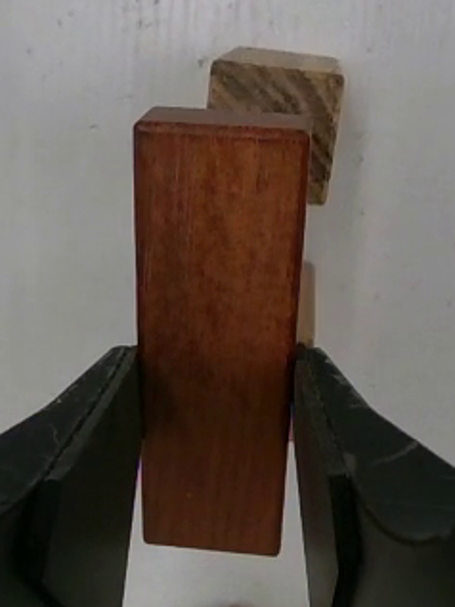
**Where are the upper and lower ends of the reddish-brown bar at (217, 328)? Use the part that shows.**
(231, 111) and (204, 552)

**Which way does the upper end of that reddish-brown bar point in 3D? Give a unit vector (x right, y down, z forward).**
x=0.06, y=-0.89, z=-0.44

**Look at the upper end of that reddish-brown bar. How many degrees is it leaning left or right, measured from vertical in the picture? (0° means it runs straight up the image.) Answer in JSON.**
{"direction": "right", "degrees": 4}

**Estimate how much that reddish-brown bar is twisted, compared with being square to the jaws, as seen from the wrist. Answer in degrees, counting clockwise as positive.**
5

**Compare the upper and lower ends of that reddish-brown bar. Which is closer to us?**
upper

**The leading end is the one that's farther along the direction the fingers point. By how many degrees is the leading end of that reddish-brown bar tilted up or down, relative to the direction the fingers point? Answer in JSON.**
{"direction": "up", "degrees": 64}

